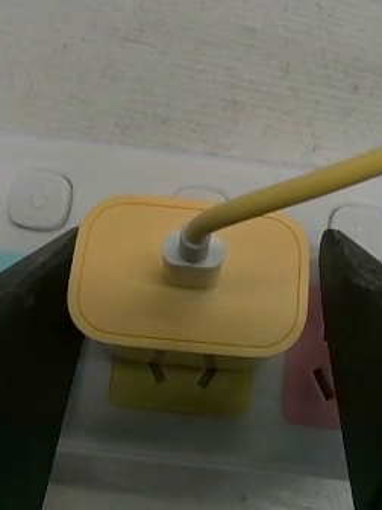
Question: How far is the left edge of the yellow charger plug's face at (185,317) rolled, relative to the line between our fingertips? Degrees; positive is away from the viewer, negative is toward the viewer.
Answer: -2

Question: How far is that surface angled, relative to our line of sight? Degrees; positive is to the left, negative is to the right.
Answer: 2

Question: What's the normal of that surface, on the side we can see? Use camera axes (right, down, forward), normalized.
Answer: [-0.02, -0.22, -0.98]

